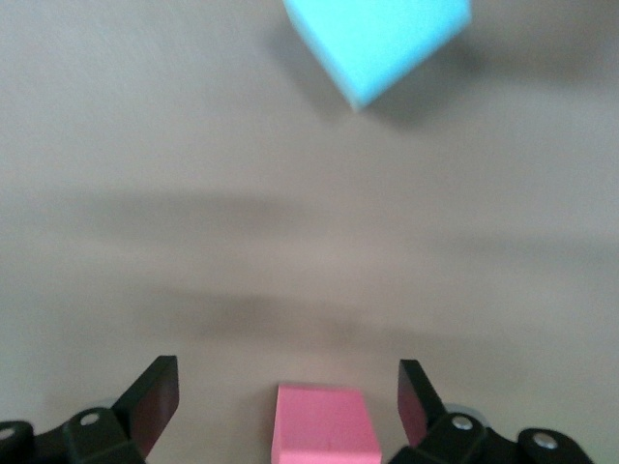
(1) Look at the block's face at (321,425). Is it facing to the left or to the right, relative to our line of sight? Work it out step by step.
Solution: Normal (right, down, forward): [0.11, -0.97, -0.21]
Result: right
